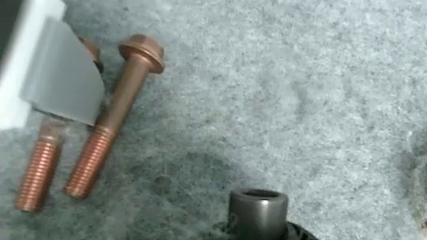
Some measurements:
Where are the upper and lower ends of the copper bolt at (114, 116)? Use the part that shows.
(152, 39) and (73, 196)
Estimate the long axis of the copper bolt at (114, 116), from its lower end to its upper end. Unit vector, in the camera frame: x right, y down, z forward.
(0.37, -0.87, 0.31)
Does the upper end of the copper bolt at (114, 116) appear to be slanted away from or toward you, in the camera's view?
away
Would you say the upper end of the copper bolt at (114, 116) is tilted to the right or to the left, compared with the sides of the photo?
right
